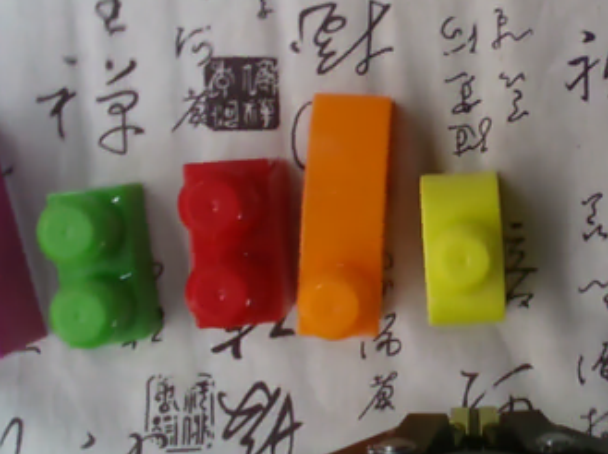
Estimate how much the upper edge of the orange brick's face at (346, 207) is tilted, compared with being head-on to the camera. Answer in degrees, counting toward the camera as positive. -11
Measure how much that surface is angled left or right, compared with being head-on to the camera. left by 4 deg
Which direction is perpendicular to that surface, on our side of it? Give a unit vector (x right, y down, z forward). x=-0.12, y=-0.16, z=-0.98
